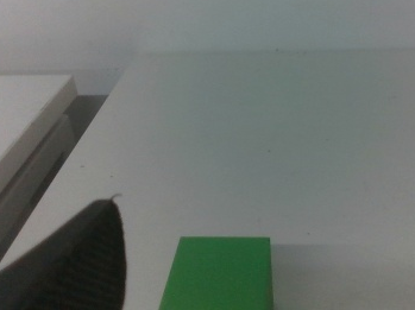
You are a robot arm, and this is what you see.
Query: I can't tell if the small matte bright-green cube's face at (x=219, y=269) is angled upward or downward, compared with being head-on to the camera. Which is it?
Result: Upward.
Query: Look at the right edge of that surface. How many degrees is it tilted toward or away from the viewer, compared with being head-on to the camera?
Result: 8 deg toward the viewer.
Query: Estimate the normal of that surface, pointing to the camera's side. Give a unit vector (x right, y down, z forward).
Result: x=-0.11, y=-0.81, z=-0.58
